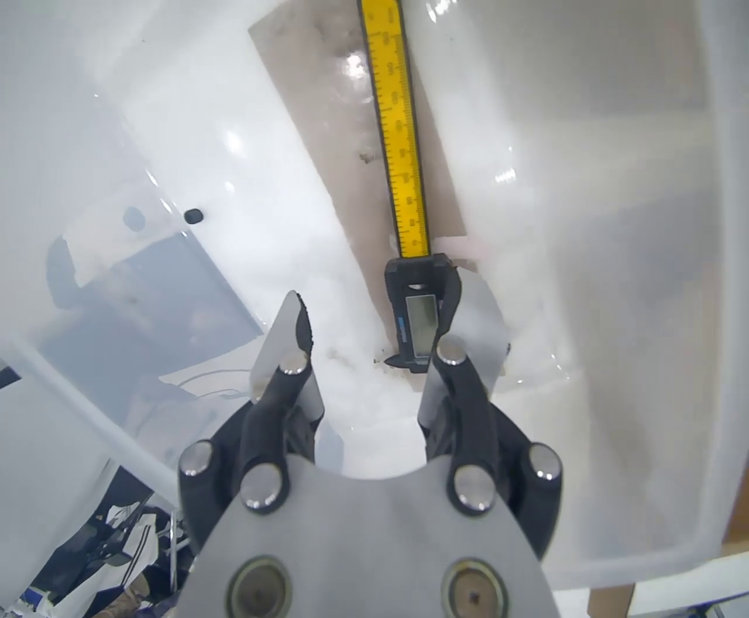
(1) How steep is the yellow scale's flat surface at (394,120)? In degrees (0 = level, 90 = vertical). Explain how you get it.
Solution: Normal (right, down, forward): x=-0.06, y=0.52, z=-0.85
Up: x=-0.14, y=0.52, z=-0.84
Result: 5 deg
